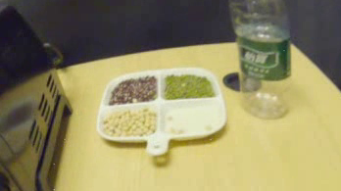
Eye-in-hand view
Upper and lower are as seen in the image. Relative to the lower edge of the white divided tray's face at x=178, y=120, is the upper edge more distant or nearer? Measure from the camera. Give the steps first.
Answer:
Normal (right, down, forward): [-0.10, -0.79, -0.60]
Result: more distant
